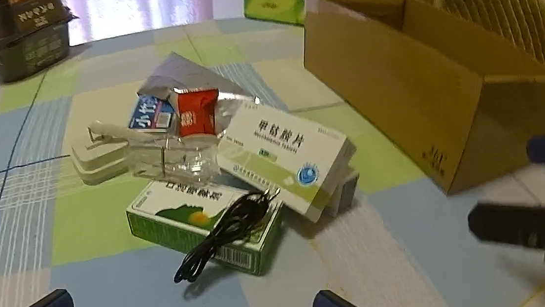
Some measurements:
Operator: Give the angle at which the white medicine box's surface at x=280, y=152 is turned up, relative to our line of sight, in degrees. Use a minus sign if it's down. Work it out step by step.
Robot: Normal (right, down, forward): x=-0.48, y=-0.40, z=-0.78
Result: 27
